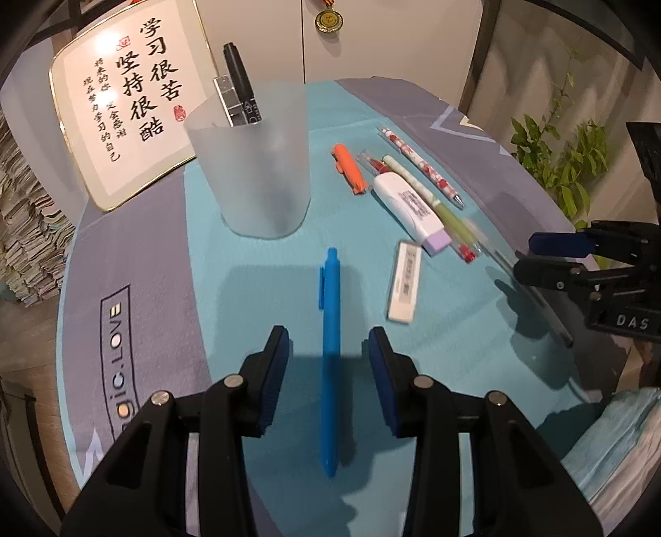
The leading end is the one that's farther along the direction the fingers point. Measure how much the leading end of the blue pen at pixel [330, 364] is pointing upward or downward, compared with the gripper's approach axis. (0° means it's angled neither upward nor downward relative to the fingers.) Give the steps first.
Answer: Ends: upper [330, 247]; lower [330, 478]
Axis, lower to upper (right, down, forward): [0.00, -0.86, 0.51]
Fingers: [-0.01, -0.26, 0.97]
Result: upward by 44 deg
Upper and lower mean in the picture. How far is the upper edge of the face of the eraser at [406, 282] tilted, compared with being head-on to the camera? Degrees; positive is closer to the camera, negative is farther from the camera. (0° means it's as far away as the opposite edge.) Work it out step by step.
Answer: Normal (right, down, forward): [0.02, -0.47, -0.88]
Result: -26
